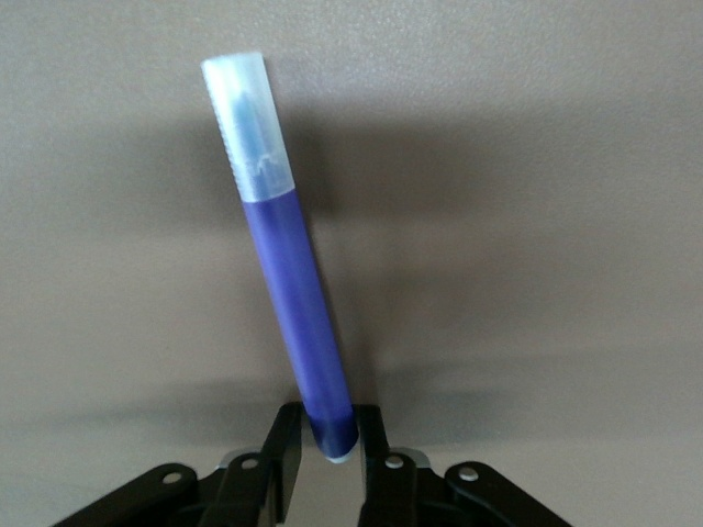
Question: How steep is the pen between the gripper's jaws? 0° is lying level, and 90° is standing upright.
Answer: 2°

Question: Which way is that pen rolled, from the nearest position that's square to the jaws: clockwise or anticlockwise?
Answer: Anticlockwise

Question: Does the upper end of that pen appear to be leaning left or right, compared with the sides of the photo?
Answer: Left

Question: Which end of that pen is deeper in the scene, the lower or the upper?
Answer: Lower

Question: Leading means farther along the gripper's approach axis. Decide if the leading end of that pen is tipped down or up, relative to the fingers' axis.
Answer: Down

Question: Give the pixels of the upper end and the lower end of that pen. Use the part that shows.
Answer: (231, 54) and (344, 460)

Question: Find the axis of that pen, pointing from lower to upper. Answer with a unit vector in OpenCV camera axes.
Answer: x=-0.20, y=-0.92, z=-0.34

